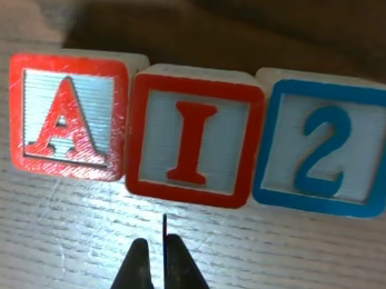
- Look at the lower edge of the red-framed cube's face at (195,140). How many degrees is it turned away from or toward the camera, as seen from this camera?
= 15° away
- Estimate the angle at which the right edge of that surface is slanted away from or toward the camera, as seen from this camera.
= 2° toward
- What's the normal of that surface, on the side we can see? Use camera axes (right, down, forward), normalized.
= [-0.04, 0.27, -0.96]
